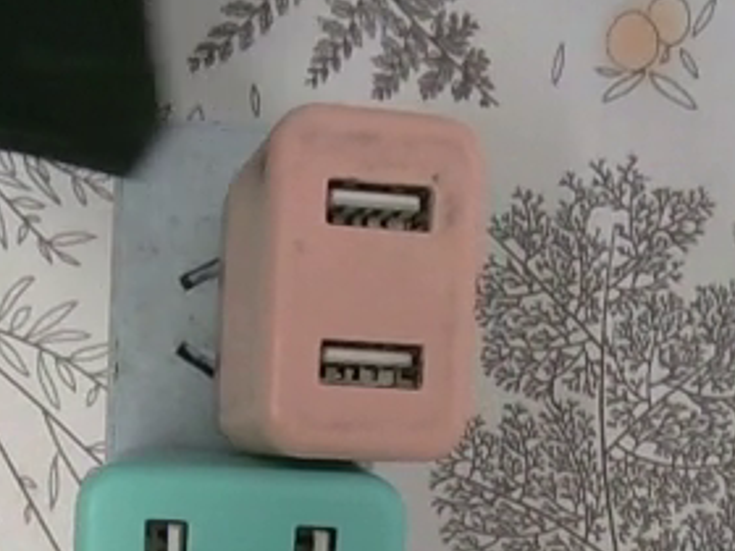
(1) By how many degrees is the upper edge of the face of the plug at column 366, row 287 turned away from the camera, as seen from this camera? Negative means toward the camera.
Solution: 6
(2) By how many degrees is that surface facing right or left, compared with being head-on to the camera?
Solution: Right by 11 degrees.
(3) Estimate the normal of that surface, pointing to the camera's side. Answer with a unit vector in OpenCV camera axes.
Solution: [0.19, -0.12, -0.97]
